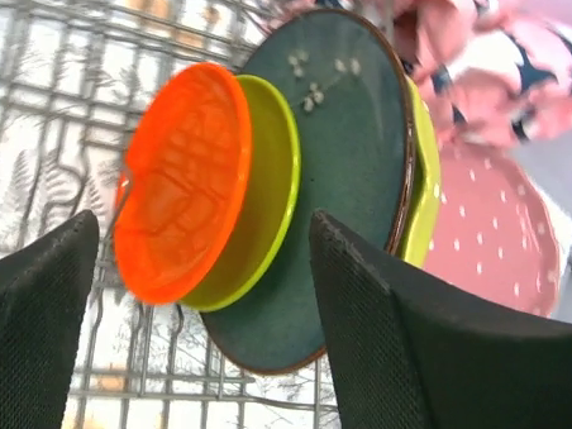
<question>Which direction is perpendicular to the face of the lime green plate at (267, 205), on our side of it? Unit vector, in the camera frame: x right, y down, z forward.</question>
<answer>x=-0.74, y=-0.22, z=-0.64</answer>
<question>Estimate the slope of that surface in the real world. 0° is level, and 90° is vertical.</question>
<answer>78 degrees.</answer>
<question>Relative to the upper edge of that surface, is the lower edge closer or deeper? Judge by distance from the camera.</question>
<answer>Closer.</answer>
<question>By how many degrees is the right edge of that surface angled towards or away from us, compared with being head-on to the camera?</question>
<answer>52 degrees towards us.</answer>
